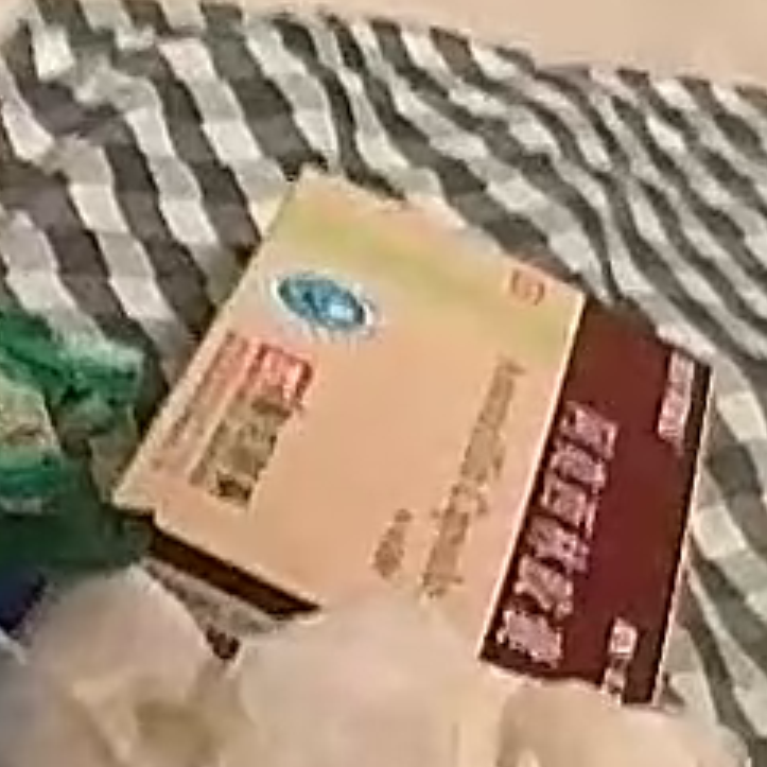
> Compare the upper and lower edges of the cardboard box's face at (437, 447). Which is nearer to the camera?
The lower edge.
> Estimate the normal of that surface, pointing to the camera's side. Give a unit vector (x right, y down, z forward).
[0.35, -0.76, -0.54]
